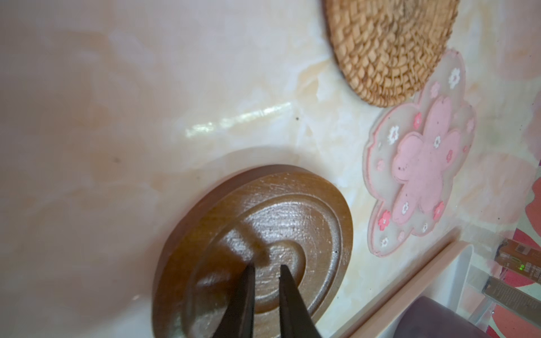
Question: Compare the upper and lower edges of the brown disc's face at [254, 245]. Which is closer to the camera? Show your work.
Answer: Normal (right, down, forward): x=0.45, y=0.28, z=-0.85
Result: upper

